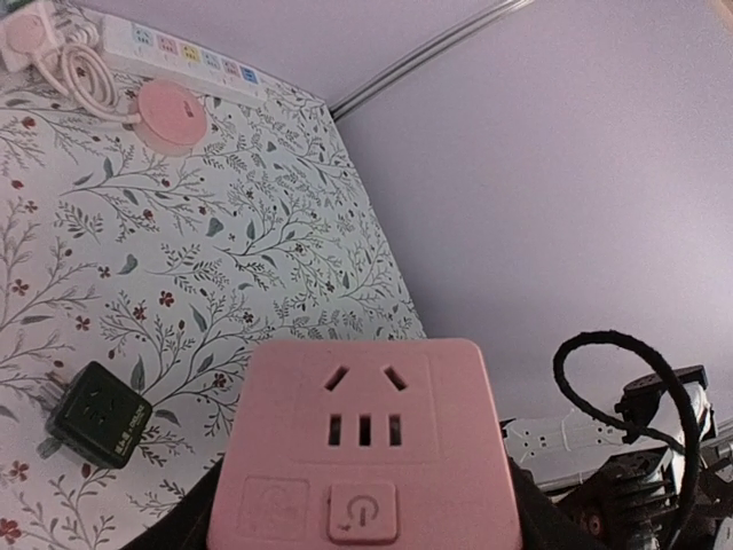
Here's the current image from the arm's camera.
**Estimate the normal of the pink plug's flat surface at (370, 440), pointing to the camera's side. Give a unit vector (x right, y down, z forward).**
(0.02, -0.81, -0.59)

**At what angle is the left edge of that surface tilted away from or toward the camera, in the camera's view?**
2 degrees toward the camera

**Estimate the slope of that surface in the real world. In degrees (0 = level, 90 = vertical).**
53 degrees

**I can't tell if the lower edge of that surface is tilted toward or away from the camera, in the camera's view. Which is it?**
toward the camera

